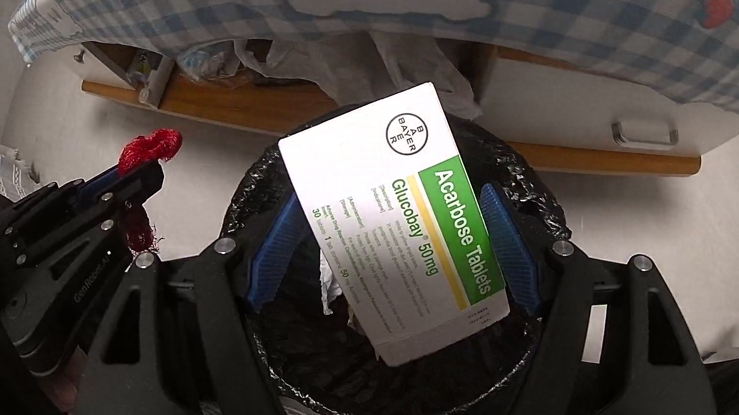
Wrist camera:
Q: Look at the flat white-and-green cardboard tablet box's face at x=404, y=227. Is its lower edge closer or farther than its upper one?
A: farther
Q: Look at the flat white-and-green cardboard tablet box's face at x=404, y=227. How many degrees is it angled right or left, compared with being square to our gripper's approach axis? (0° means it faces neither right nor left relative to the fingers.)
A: 7 degrees right
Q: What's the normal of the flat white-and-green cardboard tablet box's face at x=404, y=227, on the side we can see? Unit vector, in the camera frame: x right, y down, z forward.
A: [0.03, 0.14, -0.99]
